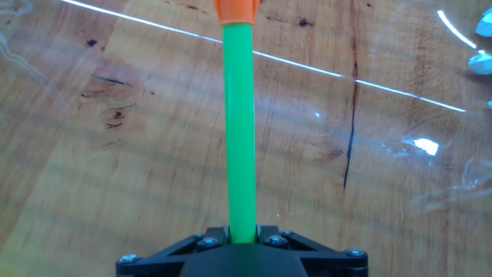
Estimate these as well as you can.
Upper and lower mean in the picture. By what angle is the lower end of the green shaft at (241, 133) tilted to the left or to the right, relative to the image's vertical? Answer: 2° right
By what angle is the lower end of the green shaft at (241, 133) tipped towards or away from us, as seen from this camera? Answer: 6° away
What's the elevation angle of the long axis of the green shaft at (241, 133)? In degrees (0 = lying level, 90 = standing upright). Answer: 27°
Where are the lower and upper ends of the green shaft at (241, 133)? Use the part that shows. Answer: (244, 243) and (237, 24)
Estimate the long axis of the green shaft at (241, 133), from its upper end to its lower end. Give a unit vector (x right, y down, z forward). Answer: (0.03, 0.99, 0.10)
